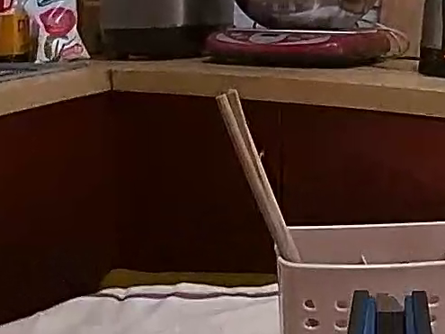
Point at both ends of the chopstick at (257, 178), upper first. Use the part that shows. (224, 92) and (293, 263)
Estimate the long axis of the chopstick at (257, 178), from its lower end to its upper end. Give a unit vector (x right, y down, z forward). (-0.38, -0.91, -0.19)
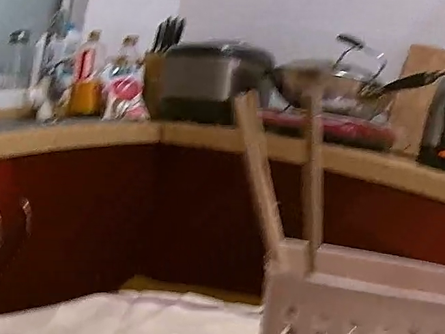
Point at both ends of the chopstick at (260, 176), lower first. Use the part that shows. (278, 261) and (242, 92)
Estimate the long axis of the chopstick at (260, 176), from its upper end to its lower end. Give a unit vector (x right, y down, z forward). (0.23, 0.97, 0.02)
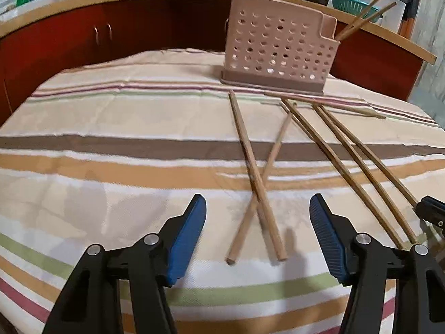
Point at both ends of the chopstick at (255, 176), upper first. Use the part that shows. (230, 90) and (283, 260)
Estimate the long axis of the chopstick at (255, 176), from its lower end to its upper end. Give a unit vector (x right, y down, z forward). (-0.12, -0.72, 0.69)
